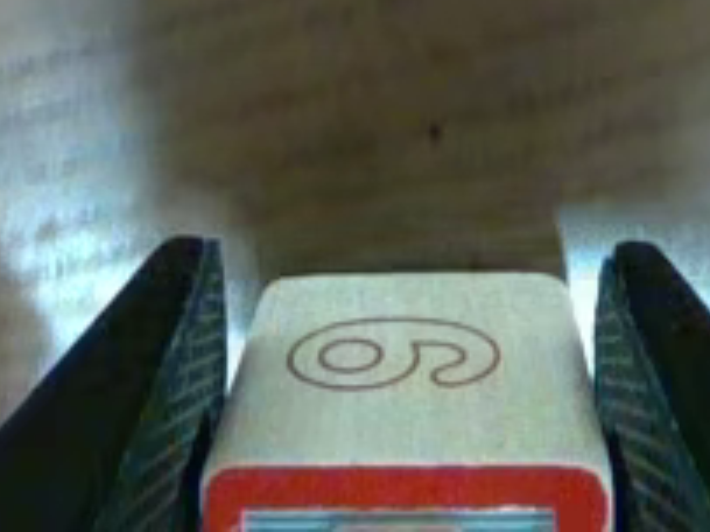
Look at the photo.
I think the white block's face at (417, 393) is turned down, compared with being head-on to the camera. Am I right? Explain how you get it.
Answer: Normal (right, down, forward): (-0.04, -0.90, -0.42)
Result: No
